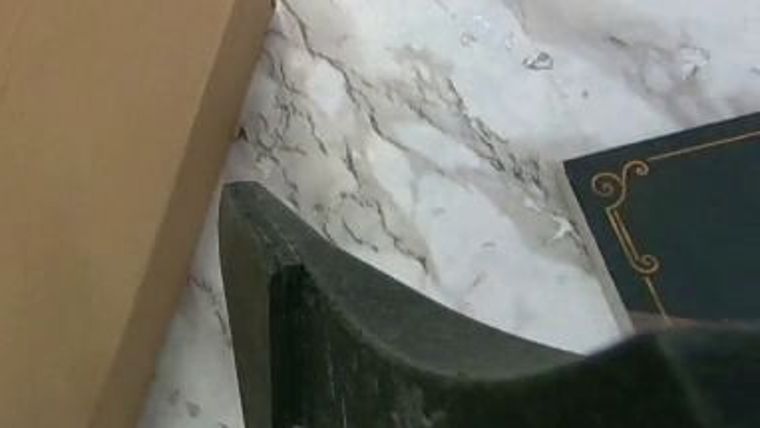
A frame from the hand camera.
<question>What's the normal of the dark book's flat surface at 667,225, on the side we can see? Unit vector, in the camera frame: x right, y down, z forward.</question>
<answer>[0.00, -0.27, -0.96]</answer>
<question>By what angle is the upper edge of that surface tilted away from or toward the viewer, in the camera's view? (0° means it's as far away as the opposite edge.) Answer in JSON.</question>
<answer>{"direction": "away", "degrees": 16}</answer>
